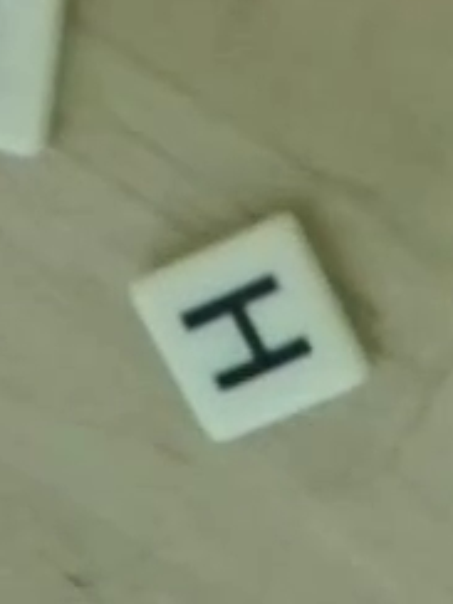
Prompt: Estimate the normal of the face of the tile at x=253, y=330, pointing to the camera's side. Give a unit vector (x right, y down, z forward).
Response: x=-0.28, y=0.22, z=-0.93

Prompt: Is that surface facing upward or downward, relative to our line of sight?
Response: down

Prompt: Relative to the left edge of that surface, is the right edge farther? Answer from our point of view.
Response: no

